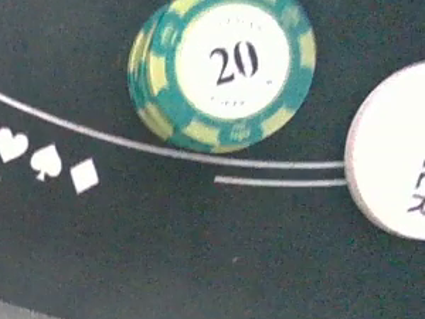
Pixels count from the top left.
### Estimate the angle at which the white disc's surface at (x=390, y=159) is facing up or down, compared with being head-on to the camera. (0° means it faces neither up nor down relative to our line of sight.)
2° down.

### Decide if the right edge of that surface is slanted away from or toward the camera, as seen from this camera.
Away.

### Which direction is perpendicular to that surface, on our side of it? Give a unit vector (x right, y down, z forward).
x=0.35, y=0.02, z=-0.94

